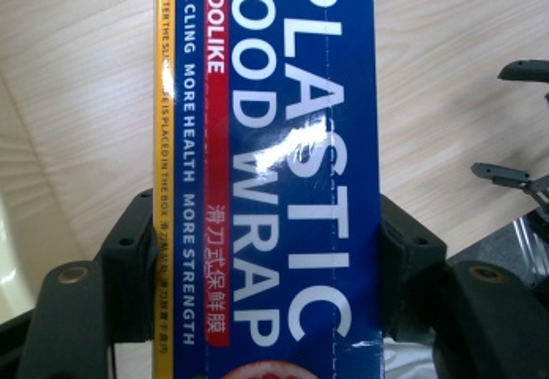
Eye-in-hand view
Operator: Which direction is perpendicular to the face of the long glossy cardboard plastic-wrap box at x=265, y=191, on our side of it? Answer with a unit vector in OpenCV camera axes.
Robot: (0.22, -0.09, -0.97)
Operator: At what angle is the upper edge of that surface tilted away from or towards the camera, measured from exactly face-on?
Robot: Away by 5 degrees
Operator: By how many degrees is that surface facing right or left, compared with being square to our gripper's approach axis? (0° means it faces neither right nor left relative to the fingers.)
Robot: Right by 4 degrees
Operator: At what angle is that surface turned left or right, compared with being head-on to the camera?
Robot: Right by 11 degrees
